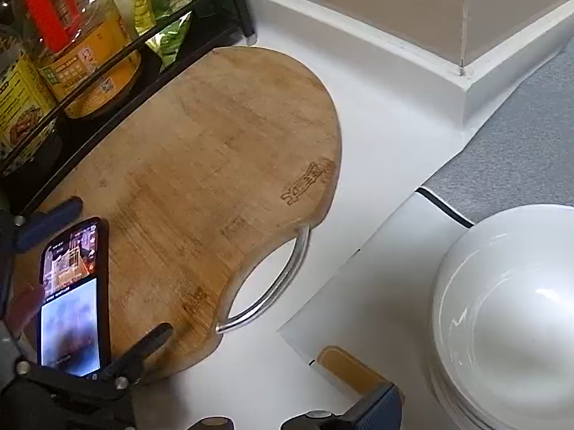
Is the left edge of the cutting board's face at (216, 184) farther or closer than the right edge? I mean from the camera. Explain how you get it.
Normal (right, down, forward): [-0.28, -0.57, -0.78]
Result: farther
